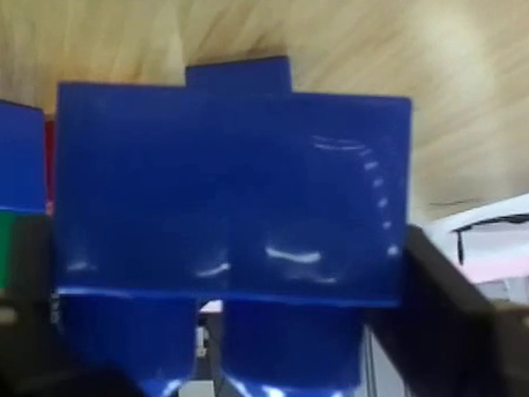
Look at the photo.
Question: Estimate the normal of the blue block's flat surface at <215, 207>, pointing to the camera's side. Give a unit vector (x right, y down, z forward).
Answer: (0.25, -0.07, -0.97)

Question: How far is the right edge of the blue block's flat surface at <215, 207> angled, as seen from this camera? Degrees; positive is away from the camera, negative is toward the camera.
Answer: 11

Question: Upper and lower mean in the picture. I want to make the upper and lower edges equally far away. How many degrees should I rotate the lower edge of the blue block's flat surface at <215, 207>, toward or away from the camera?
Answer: turn it away from the camera by 3°

